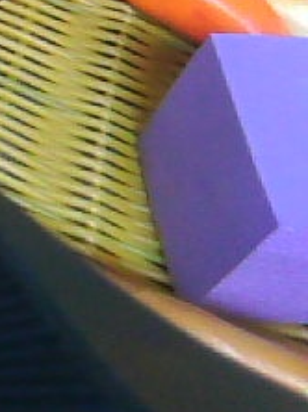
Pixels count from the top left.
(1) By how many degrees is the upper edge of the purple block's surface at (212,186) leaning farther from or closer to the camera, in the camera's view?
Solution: farther from the camera by 7°
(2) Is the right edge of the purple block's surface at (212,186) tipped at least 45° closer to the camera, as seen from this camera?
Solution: yep
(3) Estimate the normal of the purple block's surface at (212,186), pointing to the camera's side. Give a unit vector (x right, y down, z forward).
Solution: x=-0.91, y=-0.06, z=-0.42
